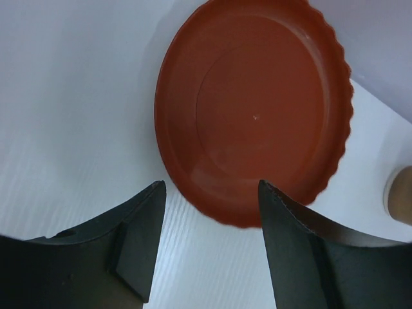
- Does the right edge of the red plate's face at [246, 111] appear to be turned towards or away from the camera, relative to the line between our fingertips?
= away
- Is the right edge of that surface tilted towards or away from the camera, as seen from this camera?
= away
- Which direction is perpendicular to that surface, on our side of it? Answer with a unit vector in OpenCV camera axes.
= [0.42, 0.15, -0.89]
